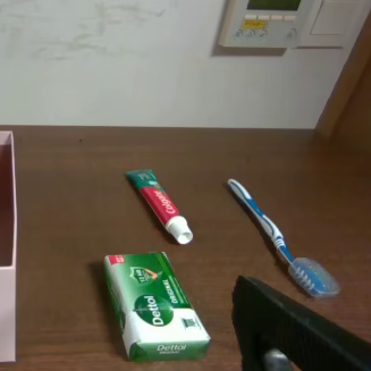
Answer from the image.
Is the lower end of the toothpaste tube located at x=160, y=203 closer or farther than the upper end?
closer
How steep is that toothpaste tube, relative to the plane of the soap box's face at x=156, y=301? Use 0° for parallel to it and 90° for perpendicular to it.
2°
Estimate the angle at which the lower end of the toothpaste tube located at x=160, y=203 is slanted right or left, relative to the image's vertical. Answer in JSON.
{"direction": "right", "degrees": 34}
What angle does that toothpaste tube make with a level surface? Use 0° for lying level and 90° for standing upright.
2°
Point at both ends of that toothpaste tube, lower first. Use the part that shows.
x=187, y=243 and x=135, y=166
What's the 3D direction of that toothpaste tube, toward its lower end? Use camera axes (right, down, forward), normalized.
(0.40, 0.50, -0.77)
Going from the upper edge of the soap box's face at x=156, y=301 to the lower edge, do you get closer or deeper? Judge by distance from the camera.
closer
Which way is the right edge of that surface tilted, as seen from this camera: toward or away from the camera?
away
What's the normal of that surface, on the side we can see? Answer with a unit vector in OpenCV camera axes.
(0.22, -0.85, -0.49)
